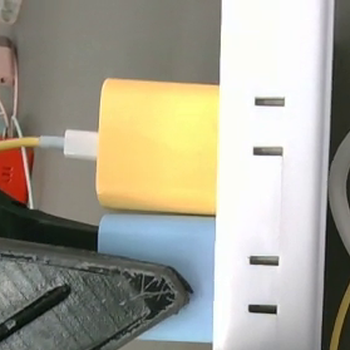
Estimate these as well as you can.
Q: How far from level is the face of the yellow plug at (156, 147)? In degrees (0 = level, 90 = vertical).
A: 44 deg.
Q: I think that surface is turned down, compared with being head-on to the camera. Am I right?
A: No.
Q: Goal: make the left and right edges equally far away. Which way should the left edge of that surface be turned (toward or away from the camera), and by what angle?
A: Turn it toward the camera by 18 deg.
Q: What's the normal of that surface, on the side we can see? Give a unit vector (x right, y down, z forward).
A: x=-0.26, y=-0.20, z=-0.94
